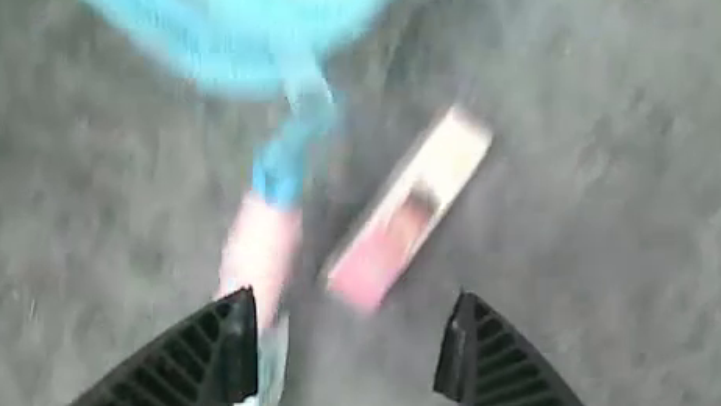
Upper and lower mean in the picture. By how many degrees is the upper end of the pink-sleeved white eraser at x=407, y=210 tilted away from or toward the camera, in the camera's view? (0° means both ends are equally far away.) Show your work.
Ends: upper x=475, y=120; lower x=340, y=299
Axis, lower to upper (right, down, forward): x=0.60, y=-0.80, z=0.05
Result: 5° away

